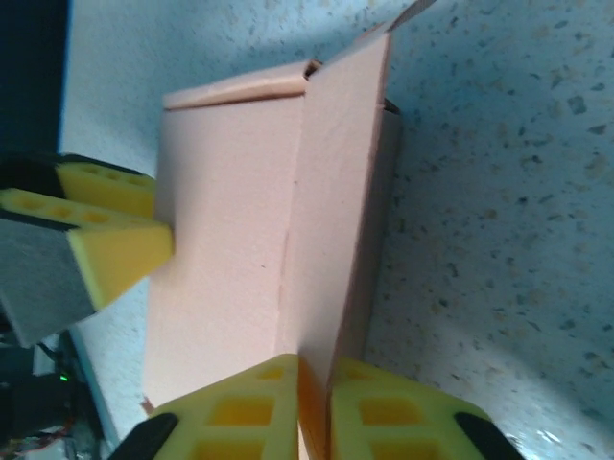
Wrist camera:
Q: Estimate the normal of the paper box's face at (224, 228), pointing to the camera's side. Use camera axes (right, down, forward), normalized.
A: (-0.74, 0.02, -0.67)
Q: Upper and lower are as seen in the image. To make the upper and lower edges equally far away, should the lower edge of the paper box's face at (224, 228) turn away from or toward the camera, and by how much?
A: Turn it 2° toward the camera.
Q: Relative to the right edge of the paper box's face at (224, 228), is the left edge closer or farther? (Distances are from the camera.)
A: Farther.
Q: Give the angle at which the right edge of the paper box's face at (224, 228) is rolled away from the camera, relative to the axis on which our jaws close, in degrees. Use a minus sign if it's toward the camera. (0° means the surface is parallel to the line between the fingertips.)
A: -47
